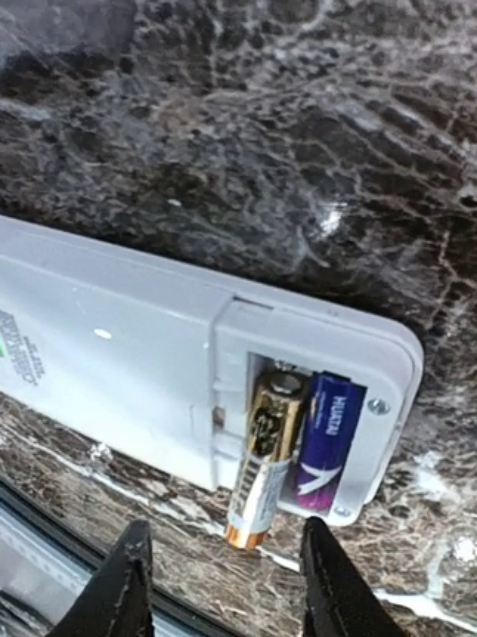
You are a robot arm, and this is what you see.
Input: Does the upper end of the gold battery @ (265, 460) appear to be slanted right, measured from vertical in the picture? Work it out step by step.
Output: Ends: upper (285, 371); lower (244, 549)
Result: Yes
